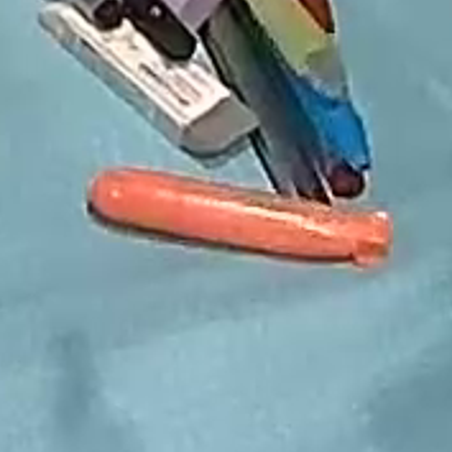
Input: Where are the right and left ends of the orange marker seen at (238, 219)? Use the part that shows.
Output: (388, 245) and (89, 188)
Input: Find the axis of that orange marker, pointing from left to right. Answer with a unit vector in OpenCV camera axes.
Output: x=0.98, y=0.22, z=0.01
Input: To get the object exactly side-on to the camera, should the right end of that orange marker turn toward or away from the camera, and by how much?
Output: turn it toward the camera by 1 deg
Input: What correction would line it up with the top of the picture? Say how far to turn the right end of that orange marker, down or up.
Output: turn it up by 11 deg
